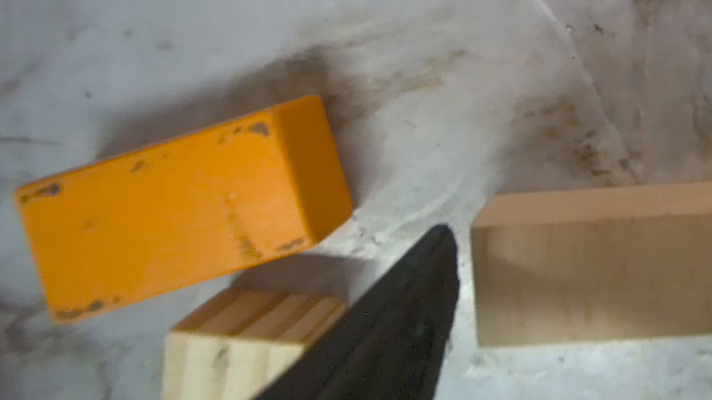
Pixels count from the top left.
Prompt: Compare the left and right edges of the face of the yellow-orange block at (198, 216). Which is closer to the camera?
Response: the right edge

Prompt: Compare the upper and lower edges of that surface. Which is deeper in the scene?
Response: the lower edge

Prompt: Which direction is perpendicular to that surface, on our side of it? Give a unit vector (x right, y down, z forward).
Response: (-0.50, 0.38, -0.77)

